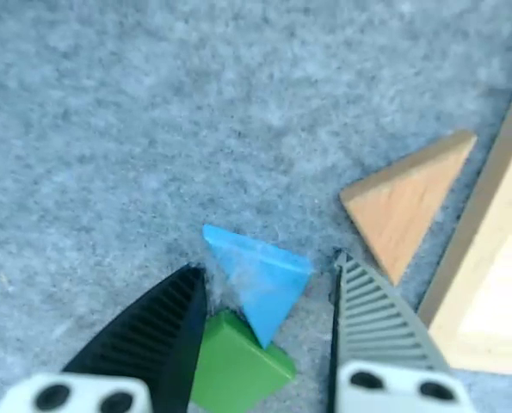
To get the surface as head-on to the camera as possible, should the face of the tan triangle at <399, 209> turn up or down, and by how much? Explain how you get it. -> Normal (right, down, forward): x=0.00, y=0.46, z=-0.89
Result: turn it 29° up
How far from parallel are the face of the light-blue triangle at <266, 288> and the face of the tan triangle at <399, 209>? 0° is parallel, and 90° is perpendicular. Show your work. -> Normal (right, down, forward): x=-0.01, y=0.35, z=-0.94
Other normal: x=0.00, y=0.46, z=-0.89
Result: 7°
